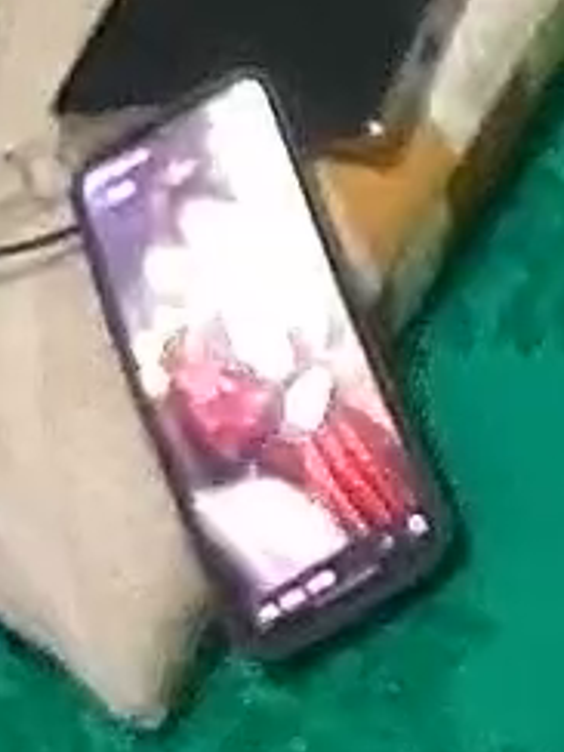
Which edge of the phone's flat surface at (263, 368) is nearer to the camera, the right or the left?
Right
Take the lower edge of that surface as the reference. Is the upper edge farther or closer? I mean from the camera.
Farther
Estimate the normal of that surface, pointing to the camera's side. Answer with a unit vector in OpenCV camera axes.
[-0.45, -0.28, -0.85]
